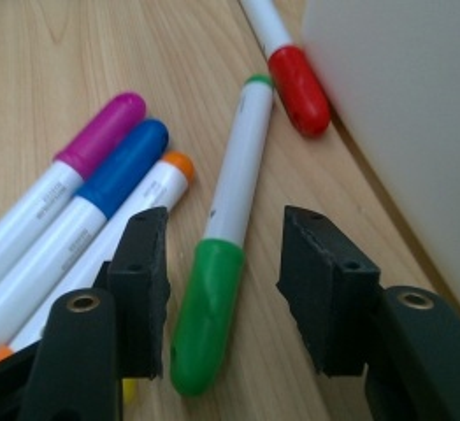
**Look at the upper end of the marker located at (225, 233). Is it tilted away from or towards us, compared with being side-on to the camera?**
Away

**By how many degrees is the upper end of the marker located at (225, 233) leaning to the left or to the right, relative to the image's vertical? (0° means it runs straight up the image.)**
13° right

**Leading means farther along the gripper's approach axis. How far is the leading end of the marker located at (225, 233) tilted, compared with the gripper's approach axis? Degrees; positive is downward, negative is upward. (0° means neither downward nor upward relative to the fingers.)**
-40

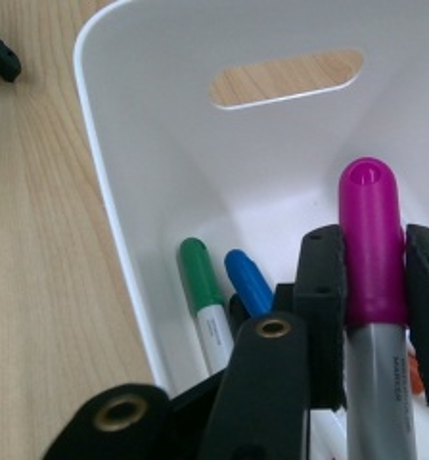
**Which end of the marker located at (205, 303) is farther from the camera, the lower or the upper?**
Upper

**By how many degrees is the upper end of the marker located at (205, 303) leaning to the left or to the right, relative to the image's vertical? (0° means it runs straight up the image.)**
17° left

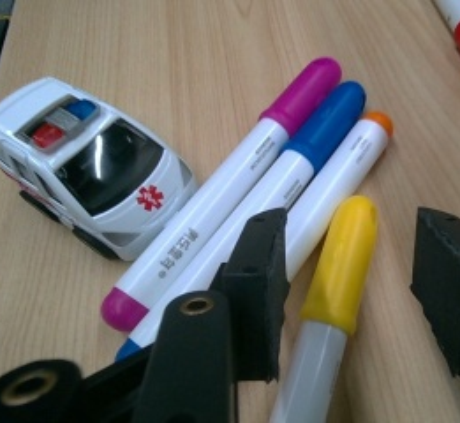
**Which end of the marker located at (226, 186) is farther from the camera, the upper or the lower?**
Upper

